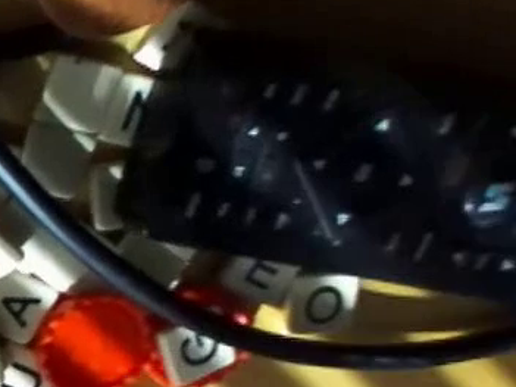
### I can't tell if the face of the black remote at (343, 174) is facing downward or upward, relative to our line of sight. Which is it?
Down.

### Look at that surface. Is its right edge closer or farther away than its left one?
Farther away.

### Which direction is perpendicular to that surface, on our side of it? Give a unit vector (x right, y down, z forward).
[0.55, 0.35, -0.76]

